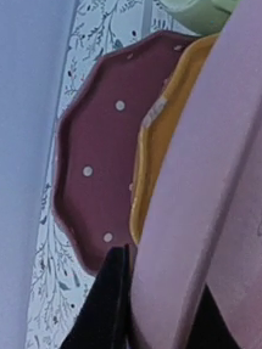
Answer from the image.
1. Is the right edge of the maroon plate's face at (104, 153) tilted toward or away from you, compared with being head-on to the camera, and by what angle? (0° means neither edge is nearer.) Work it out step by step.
Normal (right, down, forward): (0.55, 0.17, -0.82)
Result: Away by 30 degrees.
